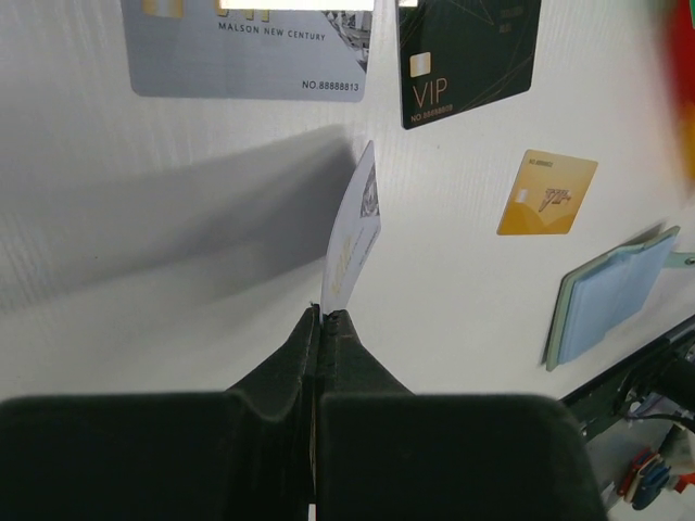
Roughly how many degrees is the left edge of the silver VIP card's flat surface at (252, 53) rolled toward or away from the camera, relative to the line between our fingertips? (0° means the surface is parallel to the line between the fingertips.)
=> Toward the camera by 32°
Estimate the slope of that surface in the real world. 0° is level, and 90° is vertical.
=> 0°
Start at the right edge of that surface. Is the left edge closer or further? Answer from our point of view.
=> Closer
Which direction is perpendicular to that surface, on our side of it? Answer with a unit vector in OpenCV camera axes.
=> (0.52, 0.43, -0.74)
